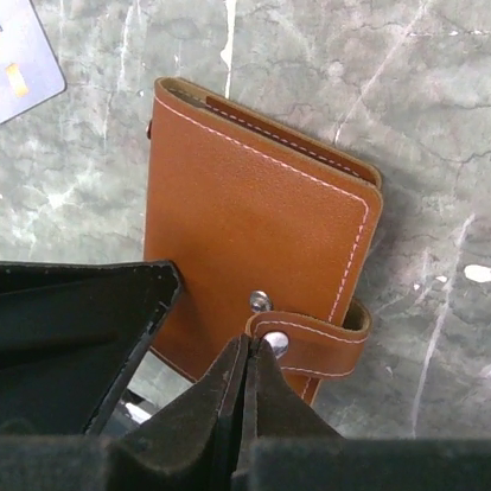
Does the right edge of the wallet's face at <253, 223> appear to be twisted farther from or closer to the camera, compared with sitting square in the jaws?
closer

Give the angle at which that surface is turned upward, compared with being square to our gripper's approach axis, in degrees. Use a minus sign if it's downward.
17

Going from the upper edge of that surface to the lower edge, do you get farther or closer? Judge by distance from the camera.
farther

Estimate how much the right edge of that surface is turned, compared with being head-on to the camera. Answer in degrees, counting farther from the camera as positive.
-37

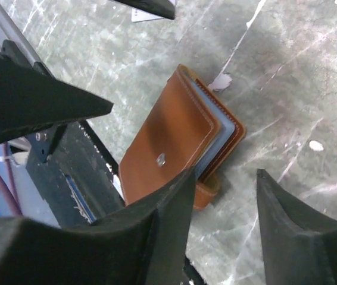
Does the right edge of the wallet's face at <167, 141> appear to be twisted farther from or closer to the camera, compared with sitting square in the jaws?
closer

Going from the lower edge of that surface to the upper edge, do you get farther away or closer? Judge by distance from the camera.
farther away

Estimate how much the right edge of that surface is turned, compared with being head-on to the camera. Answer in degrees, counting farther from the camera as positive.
-56

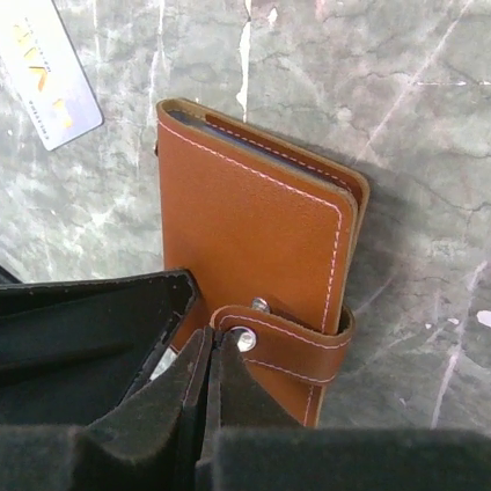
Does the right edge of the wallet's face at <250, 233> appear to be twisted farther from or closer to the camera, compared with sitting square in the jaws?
closer

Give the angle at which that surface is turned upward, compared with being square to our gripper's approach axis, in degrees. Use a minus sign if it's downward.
11

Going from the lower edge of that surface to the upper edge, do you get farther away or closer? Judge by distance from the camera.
closer

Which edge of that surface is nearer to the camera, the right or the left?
right

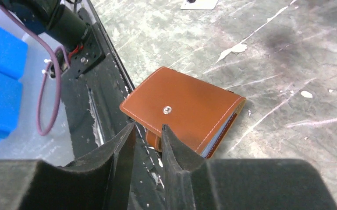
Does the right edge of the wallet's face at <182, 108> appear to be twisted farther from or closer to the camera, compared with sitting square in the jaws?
closer

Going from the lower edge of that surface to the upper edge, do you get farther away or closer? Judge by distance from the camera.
farther away

